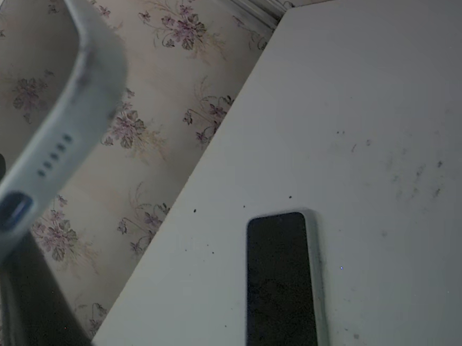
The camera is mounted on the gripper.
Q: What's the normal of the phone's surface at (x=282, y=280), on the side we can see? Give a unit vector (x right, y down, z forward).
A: [-0.65, -0.49, -0.58]
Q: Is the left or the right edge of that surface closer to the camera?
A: the right edge
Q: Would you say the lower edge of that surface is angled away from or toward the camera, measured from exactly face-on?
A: toward the camera
